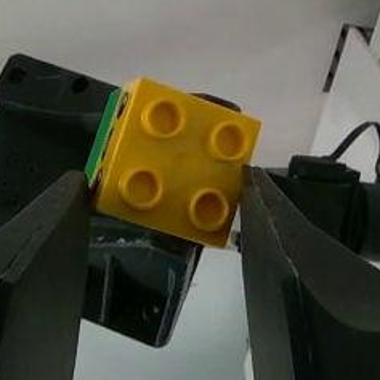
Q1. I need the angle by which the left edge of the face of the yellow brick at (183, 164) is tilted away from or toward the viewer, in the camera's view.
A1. toward by 7 deg

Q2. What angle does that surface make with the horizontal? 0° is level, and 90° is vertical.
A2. 88 deg

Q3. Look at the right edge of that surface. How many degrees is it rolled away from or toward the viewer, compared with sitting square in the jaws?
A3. away by 8 deg

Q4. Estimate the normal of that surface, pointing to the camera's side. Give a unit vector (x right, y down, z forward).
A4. [0.14, 0.07, -0.99]

